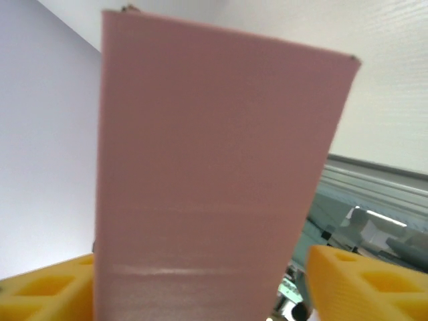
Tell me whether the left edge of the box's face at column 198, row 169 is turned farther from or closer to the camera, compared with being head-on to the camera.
closer
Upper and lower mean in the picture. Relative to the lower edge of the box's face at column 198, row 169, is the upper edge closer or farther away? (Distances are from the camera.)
closer
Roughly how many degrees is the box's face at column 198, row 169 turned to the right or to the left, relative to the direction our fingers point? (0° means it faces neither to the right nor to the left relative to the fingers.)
11 degrees right
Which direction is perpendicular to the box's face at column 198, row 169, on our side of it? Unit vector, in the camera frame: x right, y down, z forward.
x=0.18, y=0.38, z=-0.90
